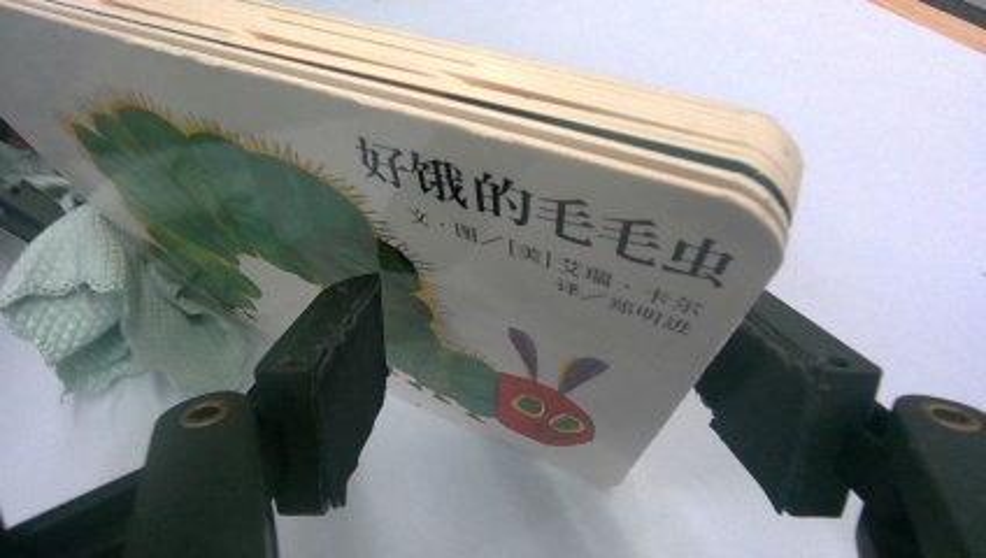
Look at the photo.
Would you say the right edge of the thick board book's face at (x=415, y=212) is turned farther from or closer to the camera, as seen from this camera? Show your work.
Normal (right, down, forward): x=-0.42, y=0.74, z=-0.52
Result: Closer to the camera
